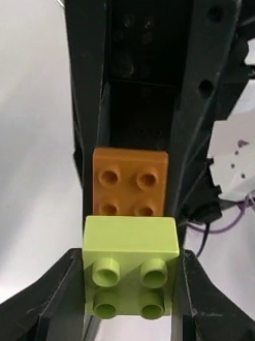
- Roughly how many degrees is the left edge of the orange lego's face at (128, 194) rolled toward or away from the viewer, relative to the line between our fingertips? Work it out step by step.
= Normal (right, down, forward): x=-0.07, y=0.37, z=-0.93
Line between the fingertips: x=1.00, y=0.01, z=-0.03
Result: Away from the viewer by 2 degrees.
